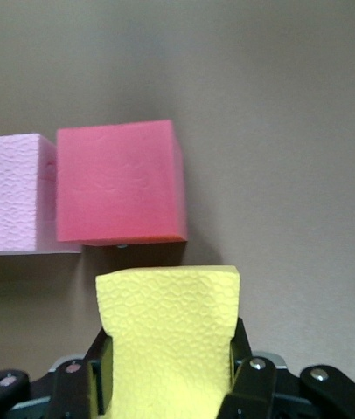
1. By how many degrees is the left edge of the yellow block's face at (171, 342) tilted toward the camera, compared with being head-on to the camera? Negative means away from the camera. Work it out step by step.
Normal (right, down, forward): x=-0.08, y=-0.07, z=-0.99
Result: -6
